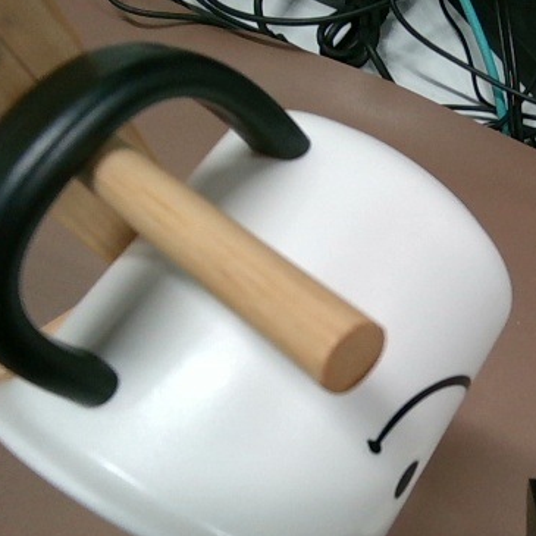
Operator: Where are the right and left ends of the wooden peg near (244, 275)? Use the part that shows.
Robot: (367, 374) and (99, 158)
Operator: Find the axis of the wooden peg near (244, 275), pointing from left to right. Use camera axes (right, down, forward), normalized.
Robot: (0.56, 0.45, -0.70)
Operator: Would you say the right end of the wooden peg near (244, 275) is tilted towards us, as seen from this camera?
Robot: Yes
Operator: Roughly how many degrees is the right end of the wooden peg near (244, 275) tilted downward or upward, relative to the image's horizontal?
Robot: 39° down
